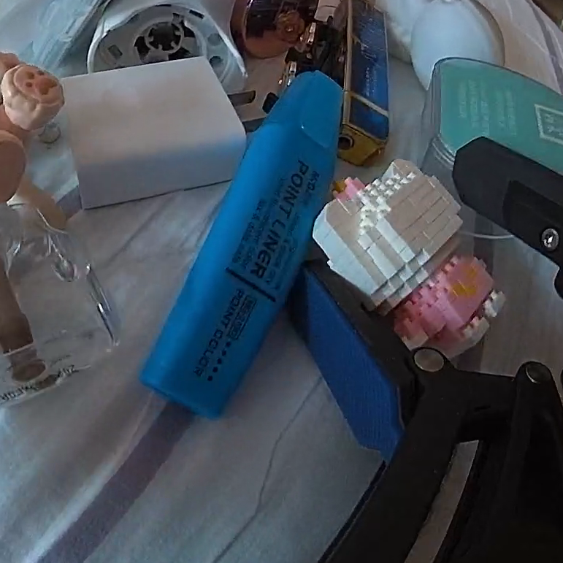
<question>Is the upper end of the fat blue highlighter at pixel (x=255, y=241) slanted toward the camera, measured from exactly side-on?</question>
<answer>no</answer>
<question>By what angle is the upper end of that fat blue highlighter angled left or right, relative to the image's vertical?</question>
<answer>25 degrees right</answer>
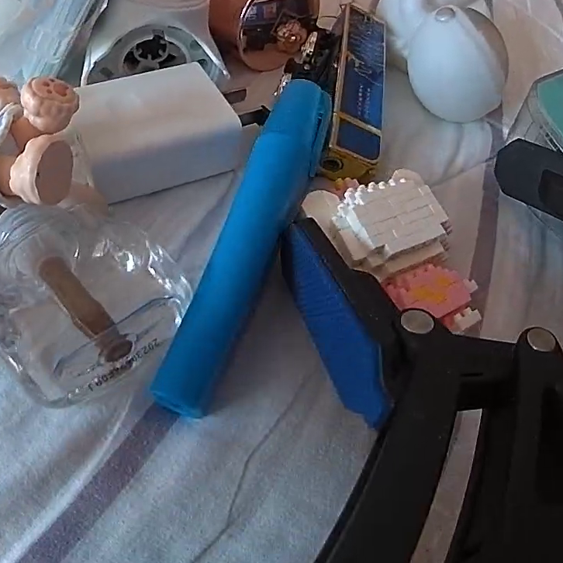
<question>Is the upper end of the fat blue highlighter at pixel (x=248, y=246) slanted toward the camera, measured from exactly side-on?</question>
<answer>no</answer>
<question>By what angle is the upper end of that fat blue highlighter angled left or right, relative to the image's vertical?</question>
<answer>23 degrees right</answer>
